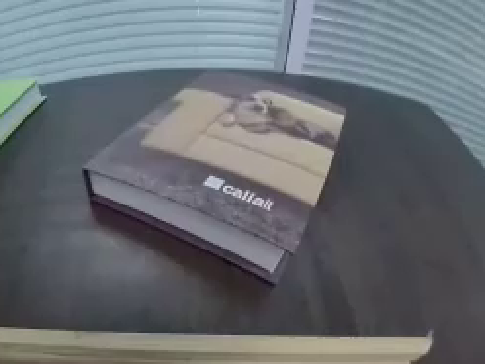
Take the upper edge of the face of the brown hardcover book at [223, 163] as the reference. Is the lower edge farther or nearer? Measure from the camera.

nearer

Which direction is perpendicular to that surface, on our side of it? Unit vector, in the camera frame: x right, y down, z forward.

[0.19, -0.77, -0.60]

